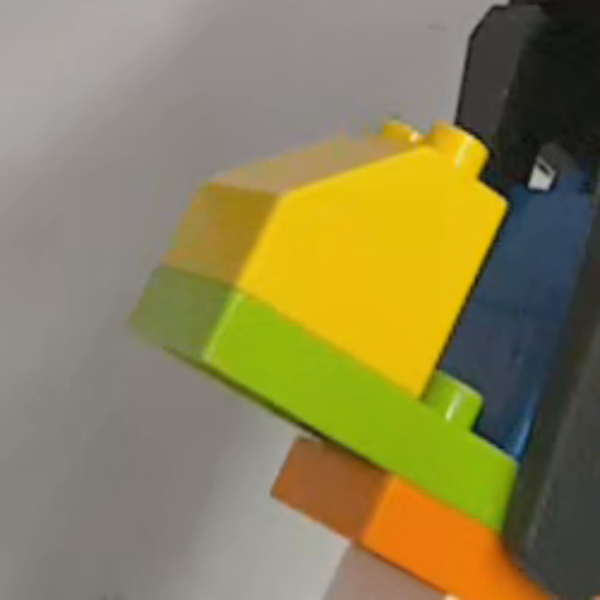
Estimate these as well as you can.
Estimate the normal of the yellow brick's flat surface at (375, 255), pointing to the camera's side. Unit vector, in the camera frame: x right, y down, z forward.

x=0.40, y=-0.10, z=-0.91

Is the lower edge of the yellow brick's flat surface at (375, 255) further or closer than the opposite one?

Closer

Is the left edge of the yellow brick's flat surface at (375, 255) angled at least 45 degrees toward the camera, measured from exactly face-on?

No

